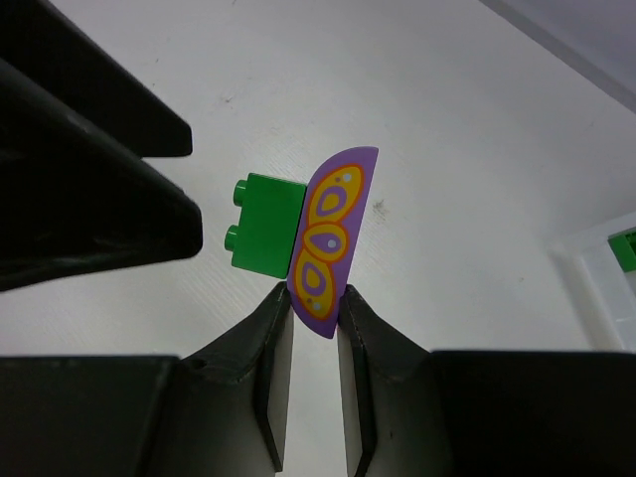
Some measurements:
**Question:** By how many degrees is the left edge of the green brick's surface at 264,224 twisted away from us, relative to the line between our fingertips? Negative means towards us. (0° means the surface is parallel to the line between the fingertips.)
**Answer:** 8

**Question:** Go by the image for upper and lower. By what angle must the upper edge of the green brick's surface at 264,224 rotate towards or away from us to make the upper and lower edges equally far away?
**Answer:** turn it 5° away from us

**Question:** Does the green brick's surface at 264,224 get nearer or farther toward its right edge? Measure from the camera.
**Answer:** nearer

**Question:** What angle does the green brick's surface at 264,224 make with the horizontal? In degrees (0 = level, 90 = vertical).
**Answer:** 23°

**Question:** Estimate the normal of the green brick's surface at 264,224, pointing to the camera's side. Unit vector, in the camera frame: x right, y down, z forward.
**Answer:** (-0.15, 0.12, -0.98)

